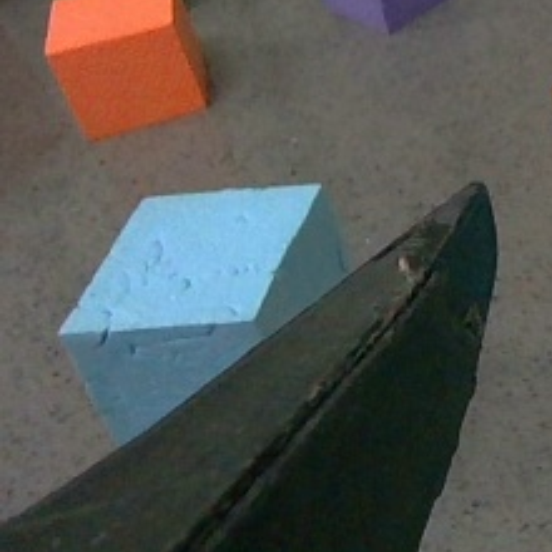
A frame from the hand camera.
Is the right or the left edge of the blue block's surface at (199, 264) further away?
left
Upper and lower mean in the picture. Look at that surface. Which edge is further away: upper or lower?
upper
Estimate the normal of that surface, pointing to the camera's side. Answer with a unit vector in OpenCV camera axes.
[-0.36, -0.67, -0.65]
